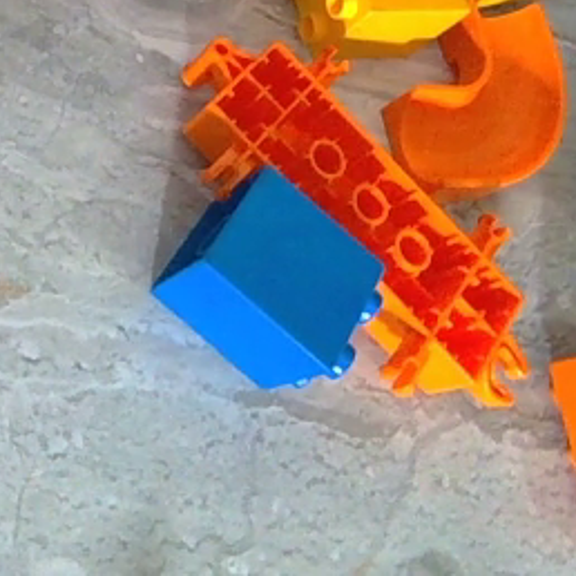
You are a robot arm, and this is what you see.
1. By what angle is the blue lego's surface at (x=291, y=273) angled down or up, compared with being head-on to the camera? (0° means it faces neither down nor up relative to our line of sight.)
Up by 16 degrees
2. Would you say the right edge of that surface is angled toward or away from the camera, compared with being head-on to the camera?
Away
